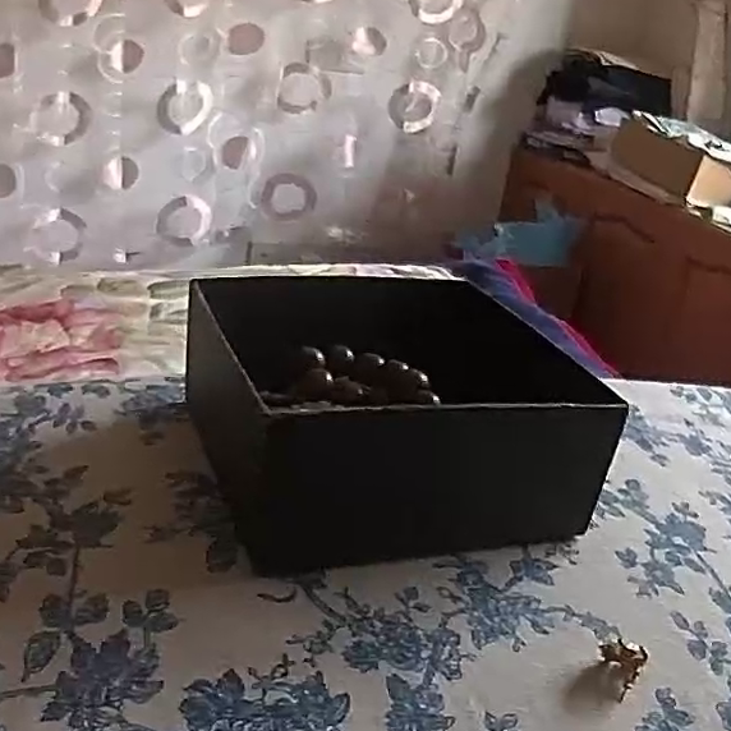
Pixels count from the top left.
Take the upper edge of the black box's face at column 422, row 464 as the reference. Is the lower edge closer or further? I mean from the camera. Further.
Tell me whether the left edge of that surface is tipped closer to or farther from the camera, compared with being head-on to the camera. Closer to the camera.
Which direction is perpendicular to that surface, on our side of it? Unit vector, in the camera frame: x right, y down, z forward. x=0.35, y=0.42, z=-0.84
